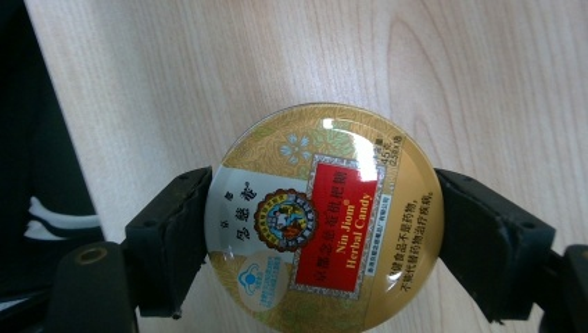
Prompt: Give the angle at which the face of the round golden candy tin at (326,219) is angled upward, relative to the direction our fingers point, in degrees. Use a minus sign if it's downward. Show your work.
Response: Normal (right, down, forward): [-0.01, 0.13, -0.99]
Fingers: [-0.01, -0.31, 0.95]
Result: 10

